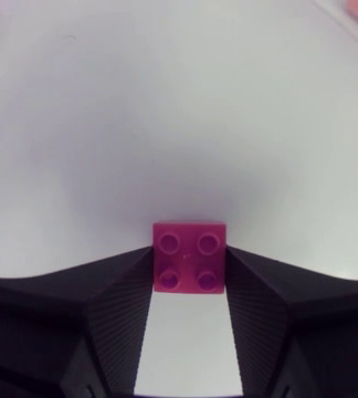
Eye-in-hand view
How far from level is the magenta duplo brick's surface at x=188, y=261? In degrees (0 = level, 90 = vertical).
6 degrees

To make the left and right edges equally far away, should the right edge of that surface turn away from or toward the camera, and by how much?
turn it 4 degrees away from the camera

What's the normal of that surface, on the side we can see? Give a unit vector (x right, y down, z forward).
x=-0.11, y=0.00, z=-0.99

